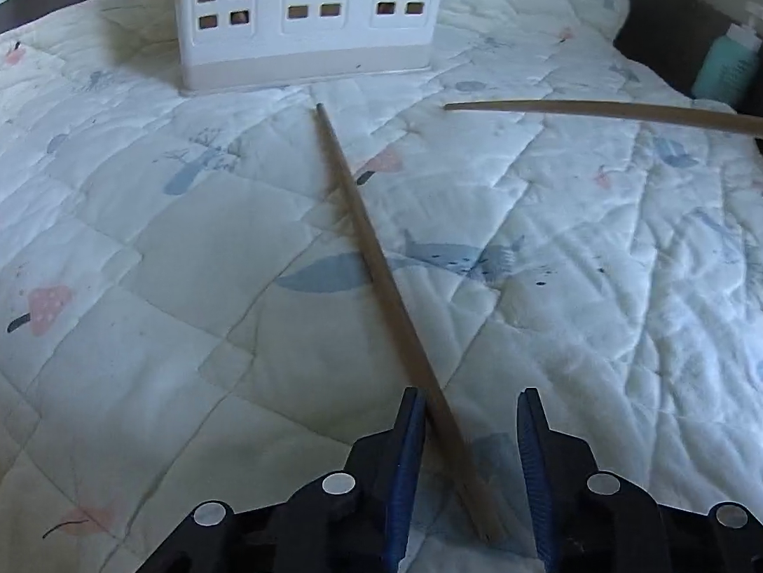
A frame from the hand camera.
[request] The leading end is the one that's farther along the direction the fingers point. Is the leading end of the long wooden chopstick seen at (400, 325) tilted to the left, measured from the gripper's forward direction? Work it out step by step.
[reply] Ends: upper (319, 102); lower (497, 540)
Axis, lower to upper (right, down, forward): (-0.29, -0.74, 0.61)
Fingers: (0.19, -0.25, 0.95)
Result: yes
